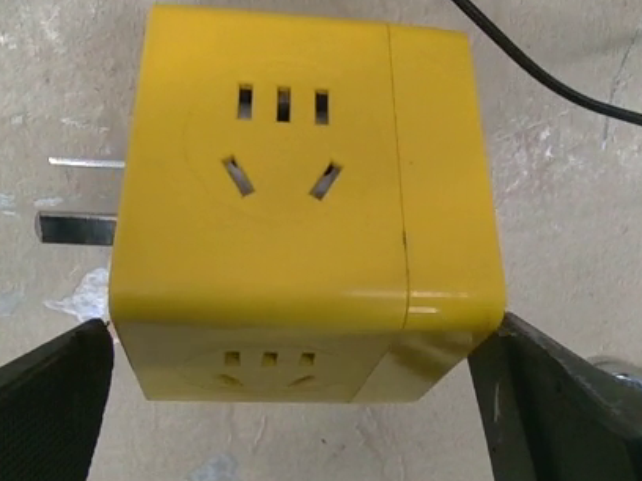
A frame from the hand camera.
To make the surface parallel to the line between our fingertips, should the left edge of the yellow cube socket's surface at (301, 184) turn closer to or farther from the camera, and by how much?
Turn it farther from the camera by 9°
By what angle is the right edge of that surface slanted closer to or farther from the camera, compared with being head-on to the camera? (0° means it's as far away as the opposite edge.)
Farther from the camera by 7°
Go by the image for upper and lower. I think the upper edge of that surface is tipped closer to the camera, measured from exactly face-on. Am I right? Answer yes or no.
No
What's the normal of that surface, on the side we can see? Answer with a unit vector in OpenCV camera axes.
[0.14, -0.38, -0.91]
